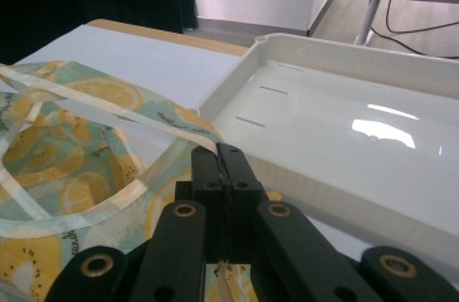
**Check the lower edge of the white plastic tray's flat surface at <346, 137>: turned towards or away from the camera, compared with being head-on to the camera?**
towards the camera

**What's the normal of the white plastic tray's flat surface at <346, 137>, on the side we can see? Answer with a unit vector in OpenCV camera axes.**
x=-0.02, y=-0.65, z=-0.76

